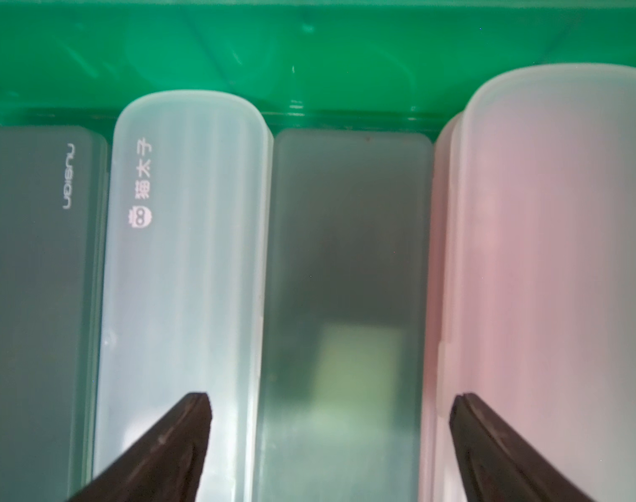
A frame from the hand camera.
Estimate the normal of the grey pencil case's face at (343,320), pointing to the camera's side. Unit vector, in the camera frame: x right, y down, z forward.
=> (-0.15, -0.05, -0.99)
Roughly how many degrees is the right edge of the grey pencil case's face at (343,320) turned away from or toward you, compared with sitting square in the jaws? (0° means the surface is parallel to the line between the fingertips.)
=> 4 degrees toward me
